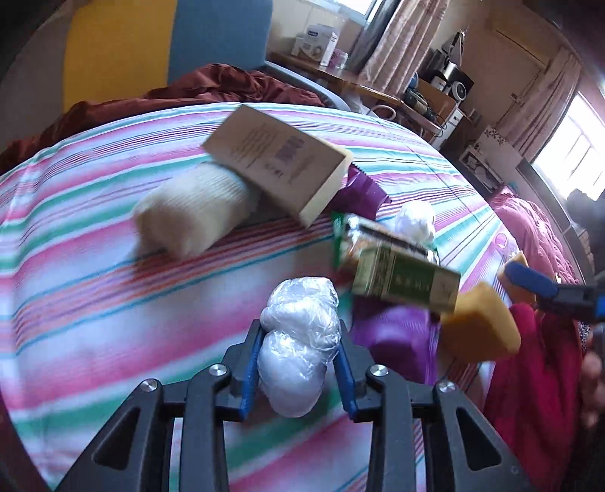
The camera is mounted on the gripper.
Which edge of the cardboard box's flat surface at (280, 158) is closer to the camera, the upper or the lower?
lower
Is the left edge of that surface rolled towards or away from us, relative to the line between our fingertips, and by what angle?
7° away
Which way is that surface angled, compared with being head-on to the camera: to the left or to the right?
left
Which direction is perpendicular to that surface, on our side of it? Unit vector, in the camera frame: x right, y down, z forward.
[-0.09, -0.14, -0.99]
